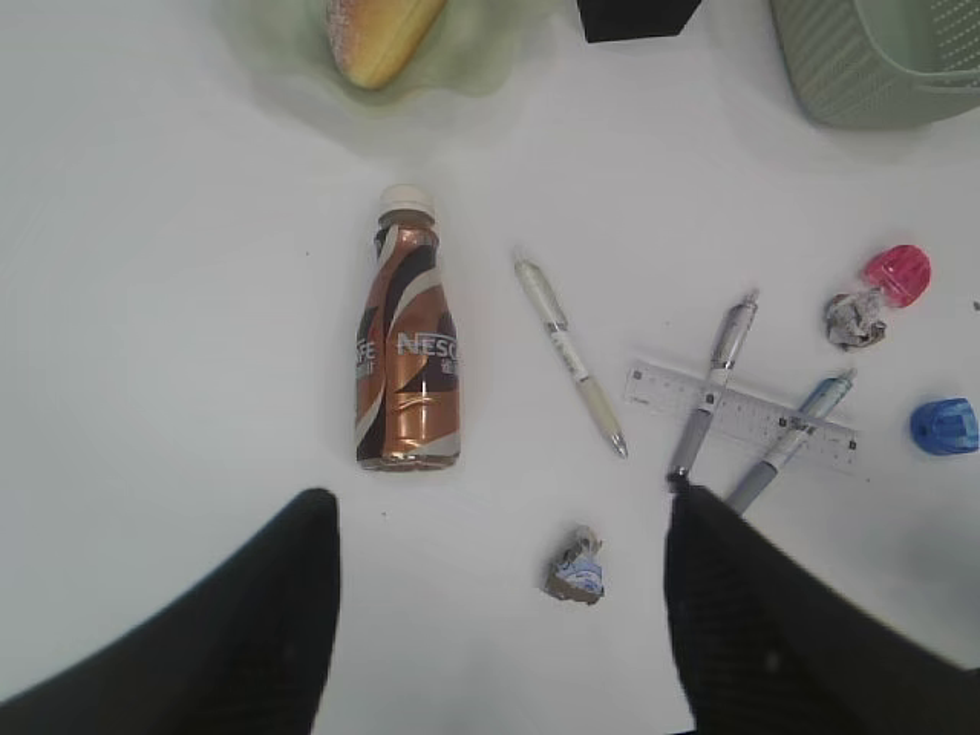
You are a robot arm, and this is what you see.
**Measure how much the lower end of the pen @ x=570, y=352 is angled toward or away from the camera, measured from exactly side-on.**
toward by 3 degrees

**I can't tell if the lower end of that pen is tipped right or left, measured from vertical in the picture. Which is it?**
right

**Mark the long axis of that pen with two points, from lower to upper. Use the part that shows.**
x=624, y=457 and x=517, y=249

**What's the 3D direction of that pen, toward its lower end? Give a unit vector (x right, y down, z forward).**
[0.45, 0.89, -0.07]

